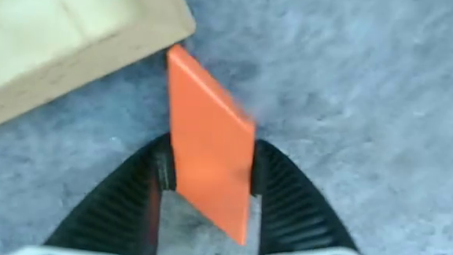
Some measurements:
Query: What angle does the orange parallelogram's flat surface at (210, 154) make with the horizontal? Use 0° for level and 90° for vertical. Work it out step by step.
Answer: Normal (right, down, forward): x=-0.15, y=0.53, z=-0.84
Up: x=-0.02, y=0.54, z=-0.84
Result: 8 degrees
